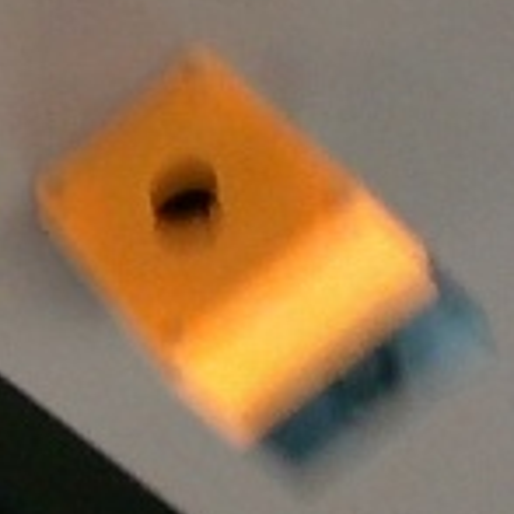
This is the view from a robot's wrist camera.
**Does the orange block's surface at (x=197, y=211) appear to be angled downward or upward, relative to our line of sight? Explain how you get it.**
Normal (right, down, forward): x=-0.43, y=-0.42, z=-0.80
Result: upward

